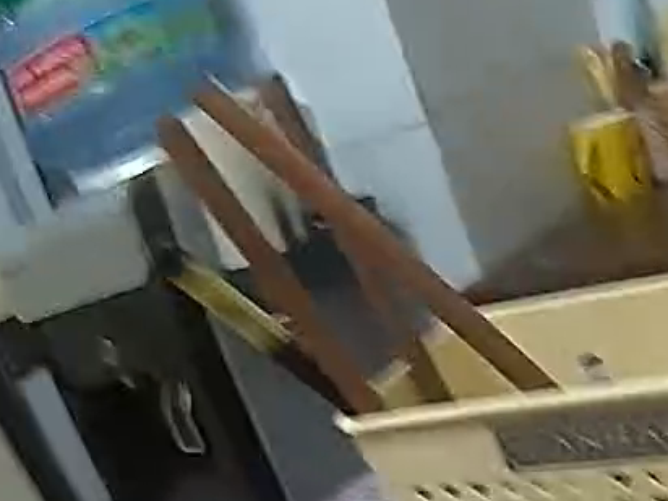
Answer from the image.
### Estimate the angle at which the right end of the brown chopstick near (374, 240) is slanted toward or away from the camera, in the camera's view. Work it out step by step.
Ends: right (548, 396); left (200, 88)
Axis, left to right (right, down, forward): x=0.74, y=0.66, z=-0.14
Result: 7 deg toward

